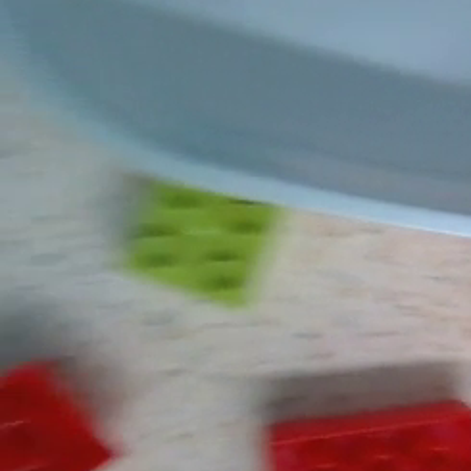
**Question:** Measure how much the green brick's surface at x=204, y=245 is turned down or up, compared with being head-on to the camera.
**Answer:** down by 1°

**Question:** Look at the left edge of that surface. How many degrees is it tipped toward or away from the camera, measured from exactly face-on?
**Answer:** away by 2°

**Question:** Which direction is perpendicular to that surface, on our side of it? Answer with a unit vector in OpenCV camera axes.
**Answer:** [0.00, 0.01, -1.00]

